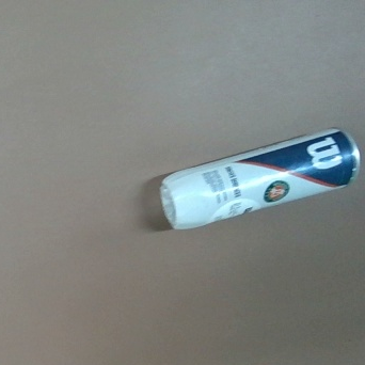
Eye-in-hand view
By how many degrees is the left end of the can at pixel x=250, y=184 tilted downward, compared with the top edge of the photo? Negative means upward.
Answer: 15
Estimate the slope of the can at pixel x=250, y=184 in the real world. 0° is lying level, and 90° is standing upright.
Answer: 0 degrees
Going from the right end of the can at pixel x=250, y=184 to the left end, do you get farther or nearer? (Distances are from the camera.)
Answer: Nearer
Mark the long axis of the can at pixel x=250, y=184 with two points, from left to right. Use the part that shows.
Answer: x=162, y=207 and x=359, y=154
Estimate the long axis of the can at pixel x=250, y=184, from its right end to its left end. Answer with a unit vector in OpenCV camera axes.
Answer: x=-0.93, y=0.24, z=-0.26
